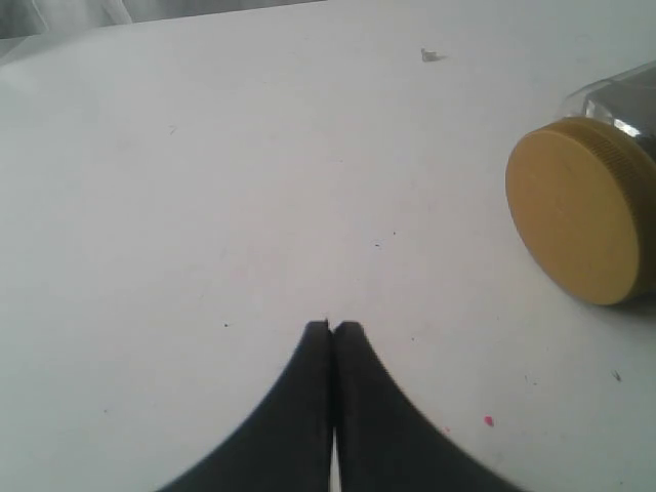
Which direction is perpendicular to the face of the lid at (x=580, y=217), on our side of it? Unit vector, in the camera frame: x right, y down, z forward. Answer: x=-0.92, y=0.31, z=-0.22
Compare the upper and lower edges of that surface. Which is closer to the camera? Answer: Upper
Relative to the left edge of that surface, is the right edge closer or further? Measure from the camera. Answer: Closer
